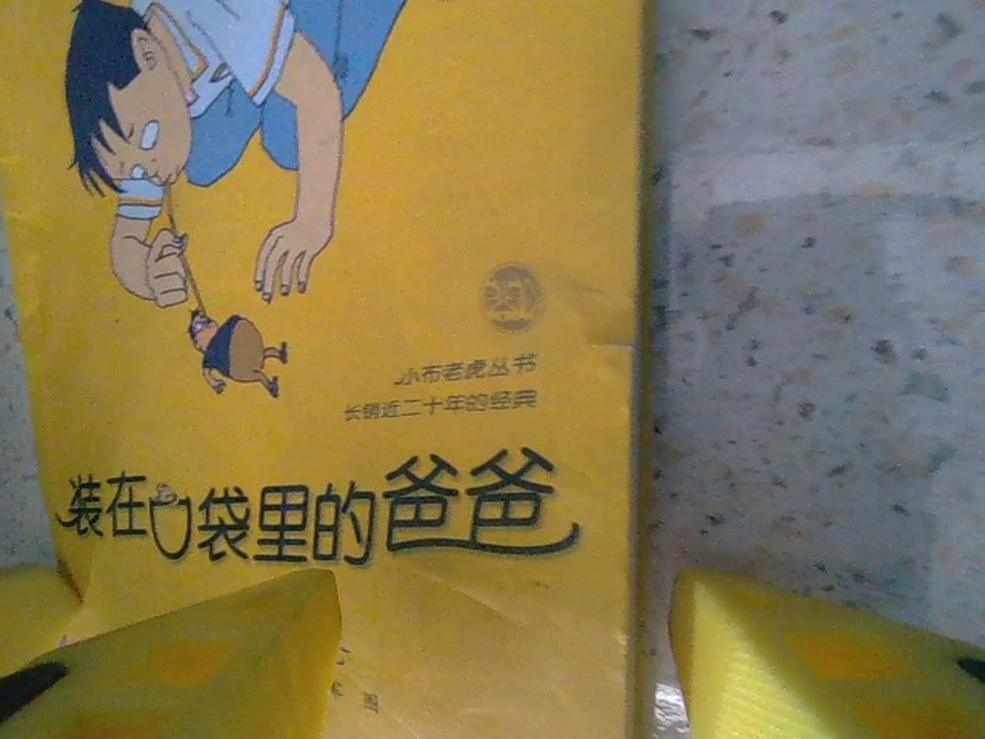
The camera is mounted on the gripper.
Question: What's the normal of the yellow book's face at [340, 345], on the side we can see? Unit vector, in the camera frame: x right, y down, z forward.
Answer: x=-0.38, y=0.08, z=-0.92

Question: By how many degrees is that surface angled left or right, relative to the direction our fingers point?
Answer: left by 23°

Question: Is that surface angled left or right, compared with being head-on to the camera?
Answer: left

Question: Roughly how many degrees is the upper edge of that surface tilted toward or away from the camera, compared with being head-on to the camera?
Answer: toward the camera by 3°

